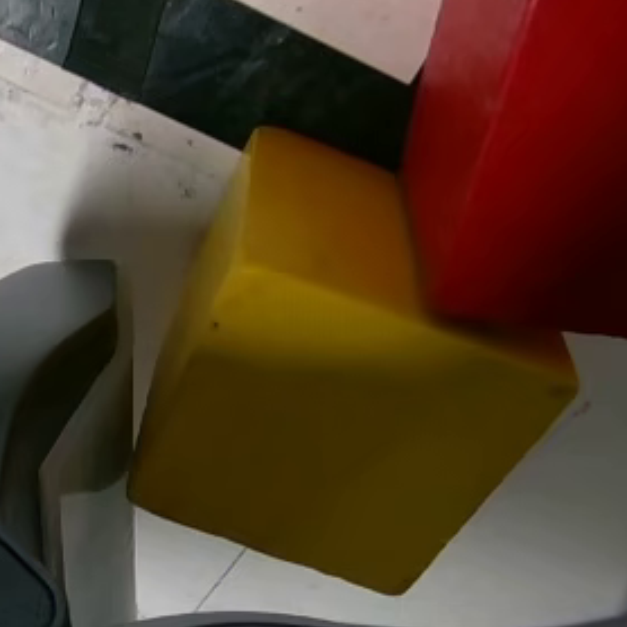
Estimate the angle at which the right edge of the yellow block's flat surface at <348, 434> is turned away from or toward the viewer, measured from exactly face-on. 1° toward
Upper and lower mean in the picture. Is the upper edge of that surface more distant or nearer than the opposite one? nearer
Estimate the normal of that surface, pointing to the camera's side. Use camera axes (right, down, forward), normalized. (-0.04, 0.53, -0.85)
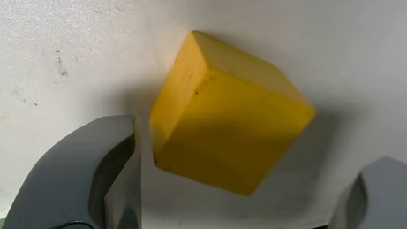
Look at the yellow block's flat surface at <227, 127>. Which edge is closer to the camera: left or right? left
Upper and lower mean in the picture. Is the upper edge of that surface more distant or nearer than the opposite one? nearer
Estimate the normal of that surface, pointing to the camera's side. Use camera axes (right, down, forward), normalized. (0.16, 0.48, -0.86)
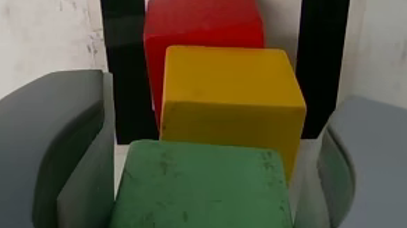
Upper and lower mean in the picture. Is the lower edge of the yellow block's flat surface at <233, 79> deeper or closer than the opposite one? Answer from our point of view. closer
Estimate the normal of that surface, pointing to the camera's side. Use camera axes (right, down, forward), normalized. (0.09, -0.86, -0.51)
